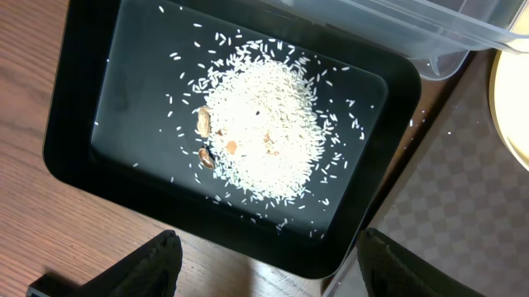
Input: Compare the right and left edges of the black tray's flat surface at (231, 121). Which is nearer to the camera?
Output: Right.
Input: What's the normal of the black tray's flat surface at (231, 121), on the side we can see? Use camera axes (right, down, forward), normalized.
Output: [-0.12, 0.18, -0.98]
